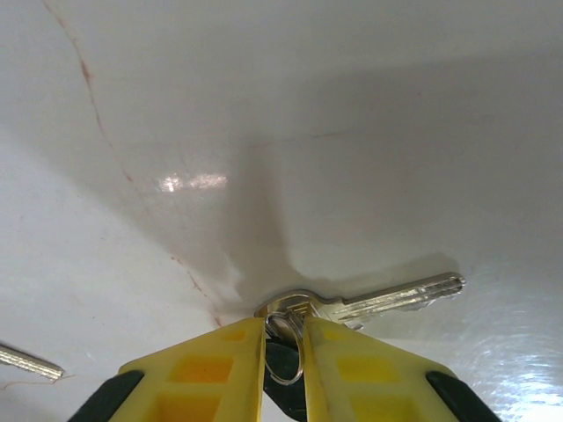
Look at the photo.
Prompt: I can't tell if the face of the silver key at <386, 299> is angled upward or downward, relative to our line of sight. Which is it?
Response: downward

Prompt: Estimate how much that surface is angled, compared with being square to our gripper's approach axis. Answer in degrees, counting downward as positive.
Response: 7

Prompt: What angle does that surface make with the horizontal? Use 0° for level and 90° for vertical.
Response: 3 deg

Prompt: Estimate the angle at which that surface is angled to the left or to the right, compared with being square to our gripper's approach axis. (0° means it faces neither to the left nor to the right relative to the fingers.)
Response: to the left by 6 deg

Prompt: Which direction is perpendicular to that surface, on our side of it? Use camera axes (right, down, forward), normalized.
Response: (-0.11, 0.56, -0.82)

